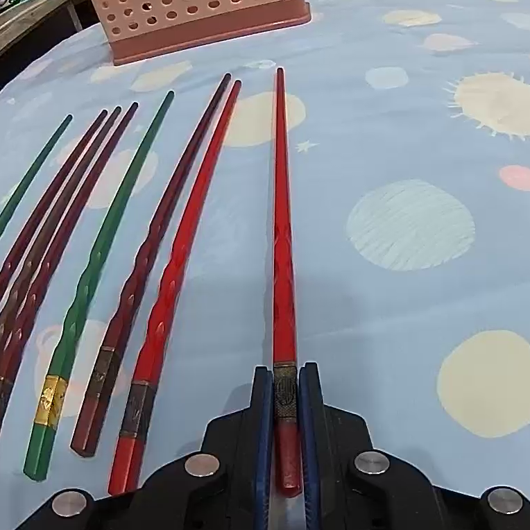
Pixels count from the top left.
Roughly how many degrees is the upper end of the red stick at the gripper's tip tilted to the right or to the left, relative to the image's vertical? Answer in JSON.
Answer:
{"direction": "left", "degrees": 1}
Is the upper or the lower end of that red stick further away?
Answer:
The upper end.
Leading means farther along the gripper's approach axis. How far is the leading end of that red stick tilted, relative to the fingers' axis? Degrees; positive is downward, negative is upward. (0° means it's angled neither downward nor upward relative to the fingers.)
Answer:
-36
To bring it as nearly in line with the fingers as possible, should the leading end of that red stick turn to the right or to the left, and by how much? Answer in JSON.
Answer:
{"turn": "right", "degrees": 2}
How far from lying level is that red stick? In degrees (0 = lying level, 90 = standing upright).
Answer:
1°.
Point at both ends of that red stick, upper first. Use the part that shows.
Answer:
(279, 67) and (288, 496)
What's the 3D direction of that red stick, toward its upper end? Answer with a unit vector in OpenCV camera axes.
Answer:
x=0.01, y=-0.76, z=0.65
